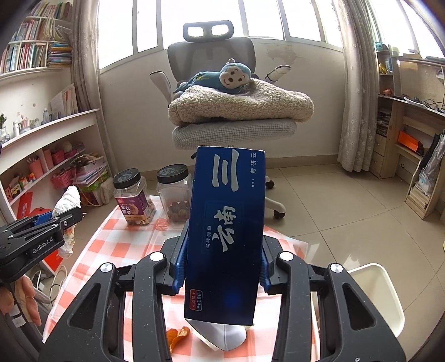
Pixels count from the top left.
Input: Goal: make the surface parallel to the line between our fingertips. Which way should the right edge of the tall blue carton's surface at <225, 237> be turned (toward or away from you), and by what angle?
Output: Turn it away from me by 2 deg.
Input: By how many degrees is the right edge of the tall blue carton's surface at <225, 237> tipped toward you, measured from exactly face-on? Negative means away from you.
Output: 1
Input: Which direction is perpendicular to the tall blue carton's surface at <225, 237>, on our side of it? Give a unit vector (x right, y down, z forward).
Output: x=-0.03, y=-0.18, z=-0.98
